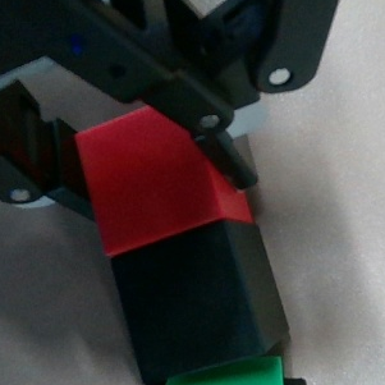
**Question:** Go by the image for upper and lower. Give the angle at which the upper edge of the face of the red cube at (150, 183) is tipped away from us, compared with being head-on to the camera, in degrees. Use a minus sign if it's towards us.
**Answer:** 7

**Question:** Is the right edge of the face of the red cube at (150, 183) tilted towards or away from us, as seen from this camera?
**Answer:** towards

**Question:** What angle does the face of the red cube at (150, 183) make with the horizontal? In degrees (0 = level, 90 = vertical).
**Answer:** 5°

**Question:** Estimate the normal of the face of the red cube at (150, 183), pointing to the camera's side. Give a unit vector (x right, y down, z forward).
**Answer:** [-0.23, -0.10, -0.97]

